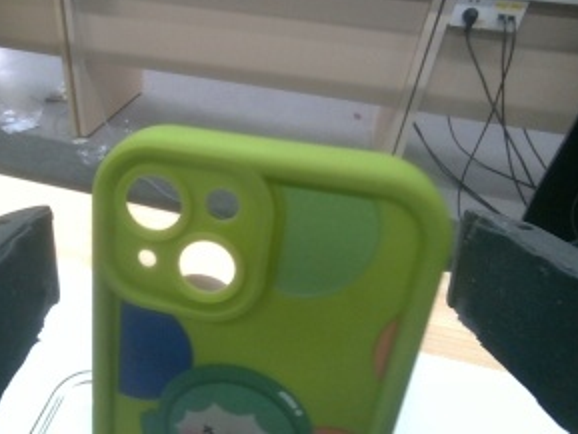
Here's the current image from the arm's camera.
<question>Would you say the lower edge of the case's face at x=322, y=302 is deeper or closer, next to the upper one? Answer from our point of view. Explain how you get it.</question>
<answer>Normal (right, down, forward): (0.05, 0.34, -0.94)
Result: Deeper</answer>
